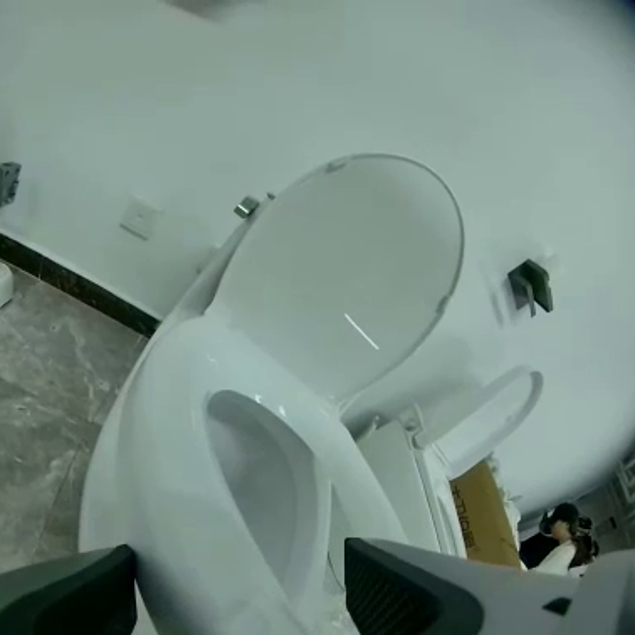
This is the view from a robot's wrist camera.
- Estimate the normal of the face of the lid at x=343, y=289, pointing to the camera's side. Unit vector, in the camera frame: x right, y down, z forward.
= (0.24, 0.23, -0.94)
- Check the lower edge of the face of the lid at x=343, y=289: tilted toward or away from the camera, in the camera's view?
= Away.
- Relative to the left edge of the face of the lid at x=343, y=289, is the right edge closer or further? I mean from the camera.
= Further.
